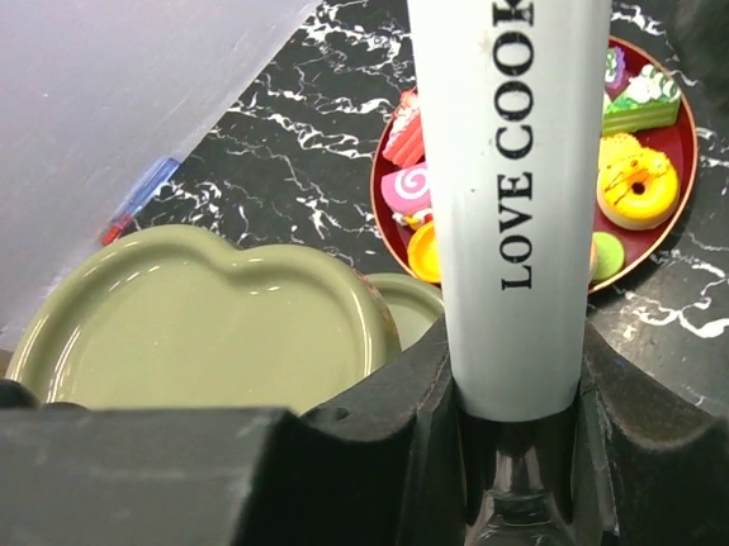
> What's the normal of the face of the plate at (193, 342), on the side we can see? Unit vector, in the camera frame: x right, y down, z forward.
x=-0.48, y=-0.34, z=-0.81
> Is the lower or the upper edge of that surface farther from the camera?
Upper
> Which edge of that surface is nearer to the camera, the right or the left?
Right
